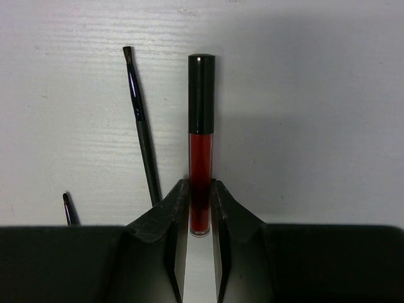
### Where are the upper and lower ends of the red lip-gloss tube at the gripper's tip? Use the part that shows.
x=202, y=54 and x=199, y=237

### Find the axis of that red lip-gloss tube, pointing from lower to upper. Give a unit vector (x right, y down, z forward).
[0.01, -0.93, -0.37]

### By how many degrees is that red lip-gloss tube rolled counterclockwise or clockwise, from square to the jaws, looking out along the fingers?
Clockwise by 2 degrees

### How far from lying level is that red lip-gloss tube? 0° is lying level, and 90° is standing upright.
1 degree

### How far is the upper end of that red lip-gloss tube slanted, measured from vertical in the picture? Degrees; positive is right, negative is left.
1

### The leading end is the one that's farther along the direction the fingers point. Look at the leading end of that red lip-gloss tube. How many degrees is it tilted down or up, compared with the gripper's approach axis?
Up by 63 degrees

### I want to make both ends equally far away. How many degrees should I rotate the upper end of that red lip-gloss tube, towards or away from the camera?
Turn it away from the camera by 24 degrees

